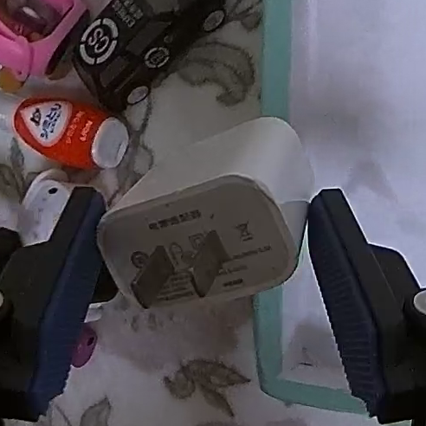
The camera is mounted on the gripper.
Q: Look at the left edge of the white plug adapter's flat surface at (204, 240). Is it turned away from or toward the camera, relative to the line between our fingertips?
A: away
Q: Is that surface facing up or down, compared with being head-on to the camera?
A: down
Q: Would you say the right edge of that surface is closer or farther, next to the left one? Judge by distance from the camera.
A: closer
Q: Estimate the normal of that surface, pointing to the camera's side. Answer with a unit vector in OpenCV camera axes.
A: [-0.15, 0.50, -0.85]
